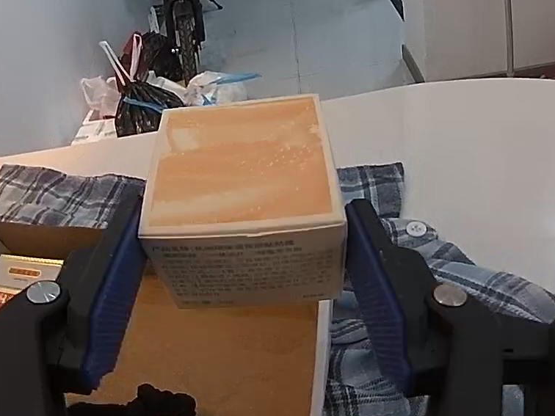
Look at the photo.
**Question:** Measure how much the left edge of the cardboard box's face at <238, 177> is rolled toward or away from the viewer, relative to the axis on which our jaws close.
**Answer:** away from the viewer by 6°

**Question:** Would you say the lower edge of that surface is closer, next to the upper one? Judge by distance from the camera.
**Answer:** yes

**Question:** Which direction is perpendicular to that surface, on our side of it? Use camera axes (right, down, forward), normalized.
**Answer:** [-0.05, -0.58, -0.81]

